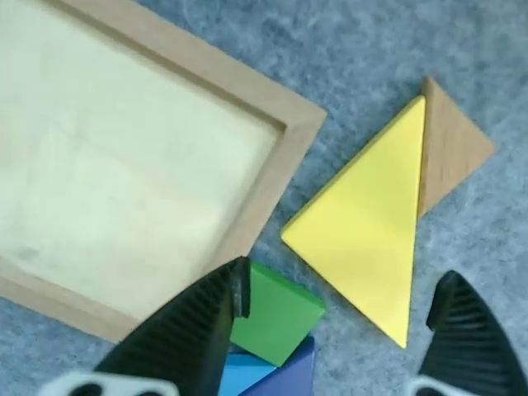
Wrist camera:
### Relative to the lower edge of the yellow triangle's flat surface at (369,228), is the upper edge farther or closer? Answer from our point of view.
Closer

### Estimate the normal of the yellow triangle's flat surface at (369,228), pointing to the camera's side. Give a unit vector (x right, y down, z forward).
(-0.04, 0.32, -0.95)

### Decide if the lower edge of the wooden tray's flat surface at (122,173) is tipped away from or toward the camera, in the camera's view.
Away

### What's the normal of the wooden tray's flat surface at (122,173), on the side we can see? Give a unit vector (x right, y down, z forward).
(-0.03, 0.33, -0.95)

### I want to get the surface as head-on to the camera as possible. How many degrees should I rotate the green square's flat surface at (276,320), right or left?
Turn it right by 2 degrees

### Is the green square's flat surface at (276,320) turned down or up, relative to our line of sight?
Down

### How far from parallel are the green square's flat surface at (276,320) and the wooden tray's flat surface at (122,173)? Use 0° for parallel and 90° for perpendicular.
1 degree

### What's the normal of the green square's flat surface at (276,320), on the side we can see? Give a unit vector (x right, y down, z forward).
(-0.05, 0.32, -0.95)

